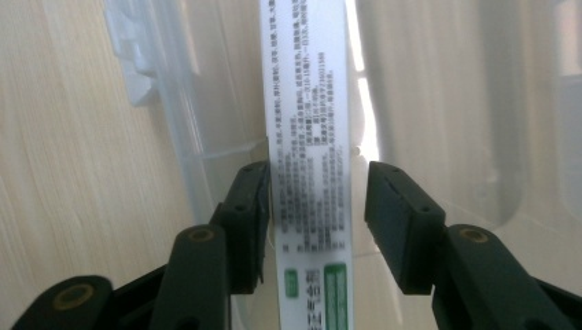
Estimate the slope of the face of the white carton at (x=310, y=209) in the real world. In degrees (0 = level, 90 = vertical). 5°.
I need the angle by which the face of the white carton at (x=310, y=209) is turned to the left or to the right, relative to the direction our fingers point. To the left by 2°.
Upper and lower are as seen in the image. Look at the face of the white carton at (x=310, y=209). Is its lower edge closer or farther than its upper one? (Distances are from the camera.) Farther.
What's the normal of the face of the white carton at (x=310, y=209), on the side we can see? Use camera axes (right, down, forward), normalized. [-0.03, 0.10, -0.99]
